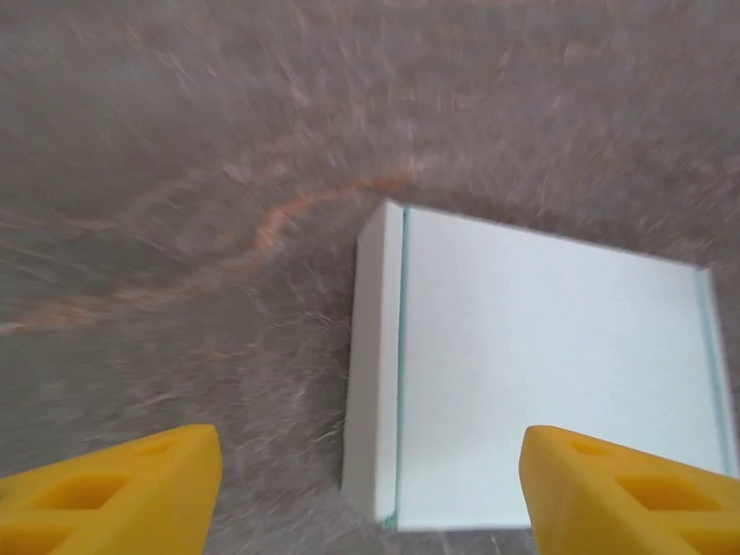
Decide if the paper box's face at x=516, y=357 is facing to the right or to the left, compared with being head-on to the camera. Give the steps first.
Normal (right, down, forward): [0.34, -0.24, -0.91]
Result: Right.

